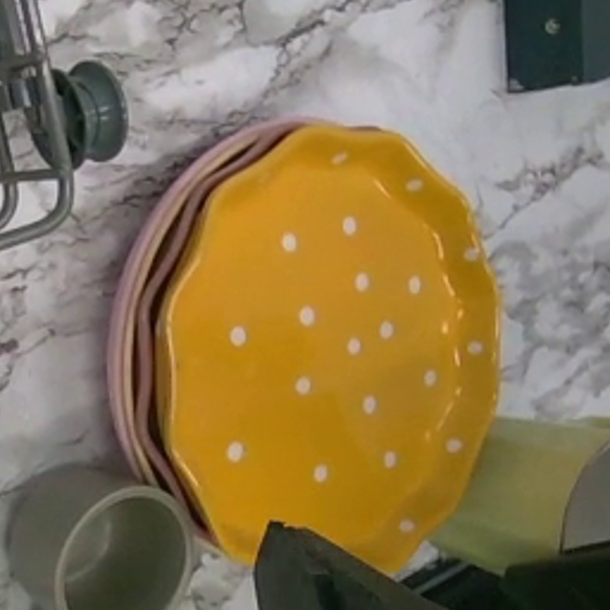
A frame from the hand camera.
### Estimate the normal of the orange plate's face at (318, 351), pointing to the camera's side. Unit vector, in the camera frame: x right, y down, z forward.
[0.69, 0.00, -0.72]

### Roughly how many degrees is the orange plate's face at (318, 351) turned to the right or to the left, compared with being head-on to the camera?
right by 45 deg

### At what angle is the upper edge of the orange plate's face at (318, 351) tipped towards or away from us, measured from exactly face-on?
towards by 3 deg

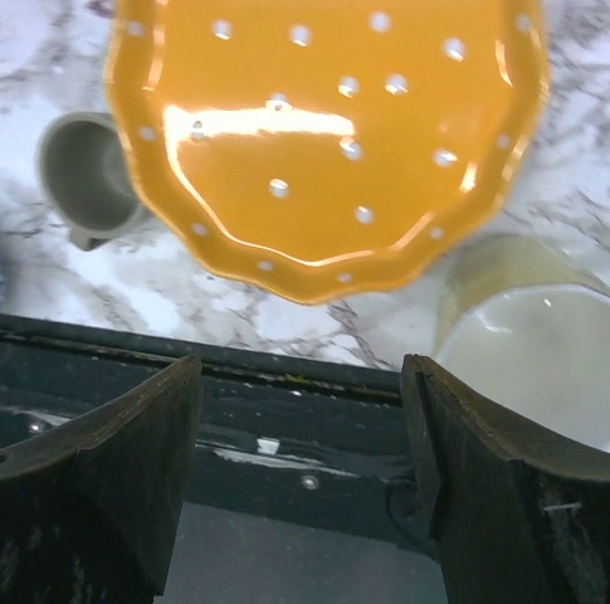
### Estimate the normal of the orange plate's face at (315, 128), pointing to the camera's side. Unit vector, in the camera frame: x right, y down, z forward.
[-0.25, 0.26, -0.93]

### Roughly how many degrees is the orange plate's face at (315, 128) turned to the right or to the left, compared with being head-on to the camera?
left by 14 deg

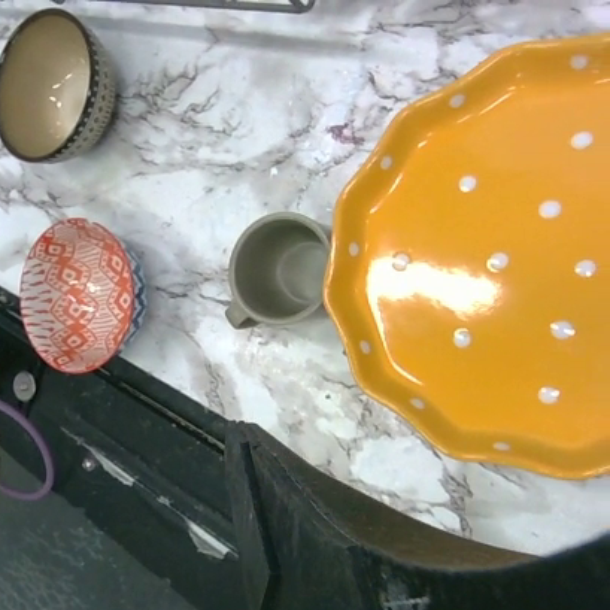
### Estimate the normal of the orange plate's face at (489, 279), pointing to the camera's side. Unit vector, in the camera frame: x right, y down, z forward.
[-0.34, -0.11, -0.94]

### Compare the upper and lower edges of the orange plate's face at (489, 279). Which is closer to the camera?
lower

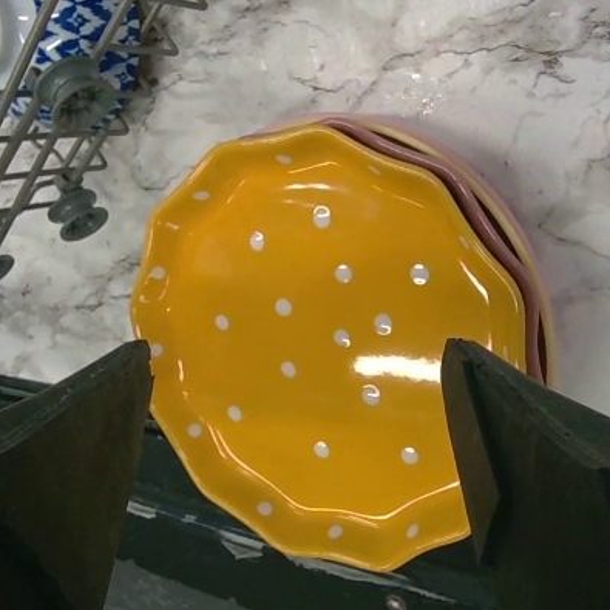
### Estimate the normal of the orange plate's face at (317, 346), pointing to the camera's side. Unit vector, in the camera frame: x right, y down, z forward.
[-0.50, 0.24, -0.83]

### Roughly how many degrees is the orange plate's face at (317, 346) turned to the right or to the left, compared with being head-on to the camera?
left by 30 deg

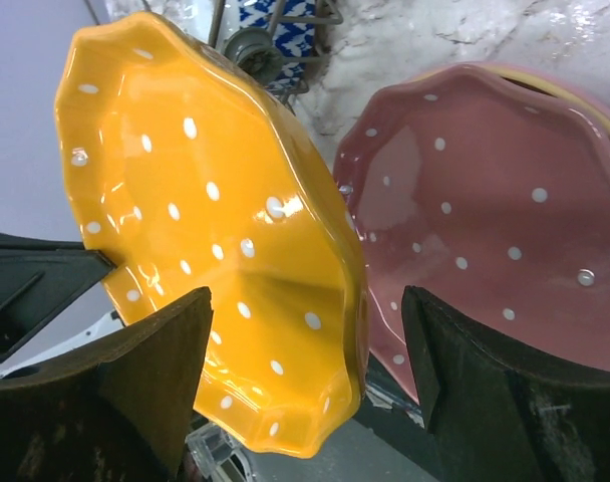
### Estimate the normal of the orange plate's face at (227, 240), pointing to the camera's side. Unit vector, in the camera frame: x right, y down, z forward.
[-0.66, 0.35, -0.67]

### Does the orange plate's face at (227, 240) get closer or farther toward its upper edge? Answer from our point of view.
closer

